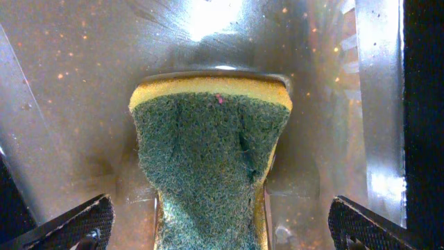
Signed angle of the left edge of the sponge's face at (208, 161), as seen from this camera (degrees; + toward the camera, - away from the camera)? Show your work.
Normal (right, down, forward): [-0.04, 0.25, -0.97]
Result: -6
